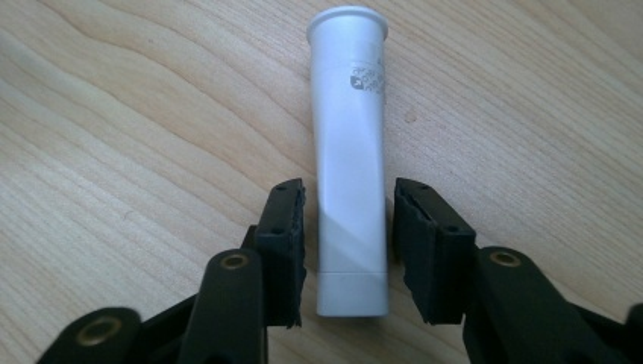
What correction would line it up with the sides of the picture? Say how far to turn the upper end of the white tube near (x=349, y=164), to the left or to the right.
Turn it to the right by 2°.
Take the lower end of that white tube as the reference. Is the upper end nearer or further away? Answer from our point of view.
Further away.
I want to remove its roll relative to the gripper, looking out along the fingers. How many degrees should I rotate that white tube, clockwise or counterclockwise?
Turn it clockwise by 2°.
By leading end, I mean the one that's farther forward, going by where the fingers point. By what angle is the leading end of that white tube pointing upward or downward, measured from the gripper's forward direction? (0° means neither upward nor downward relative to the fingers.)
Upward by 64°.
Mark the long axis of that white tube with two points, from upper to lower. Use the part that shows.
(x=344, y=6) and (x=354, y=316)
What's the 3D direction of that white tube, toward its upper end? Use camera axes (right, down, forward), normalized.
(-0.02, -0.99, 0.13)
